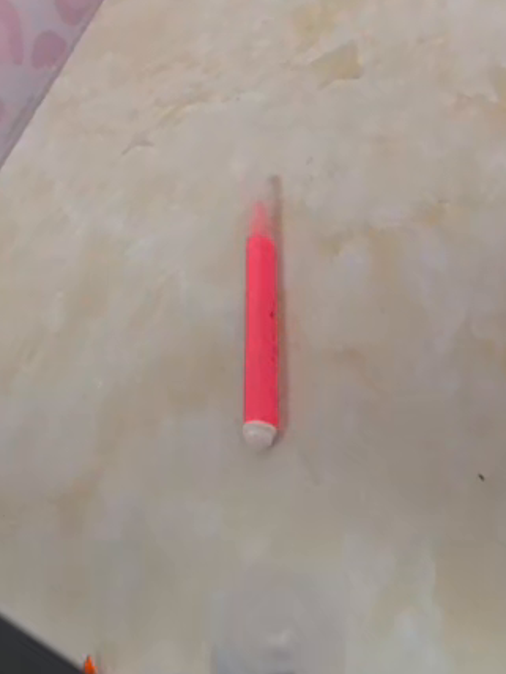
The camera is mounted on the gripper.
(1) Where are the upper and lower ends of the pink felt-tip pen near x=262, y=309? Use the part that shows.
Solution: x=262, y=180 and x=262, y=448
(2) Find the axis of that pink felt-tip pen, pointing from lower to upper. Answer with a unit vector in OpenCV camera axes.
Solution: x=0.01, y=-0.83, z=0.55
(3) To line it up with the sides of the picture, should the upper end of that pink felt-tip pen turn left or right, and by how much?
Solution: 0°
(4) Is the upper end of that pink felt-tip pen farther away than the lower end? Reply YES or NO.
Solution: YES
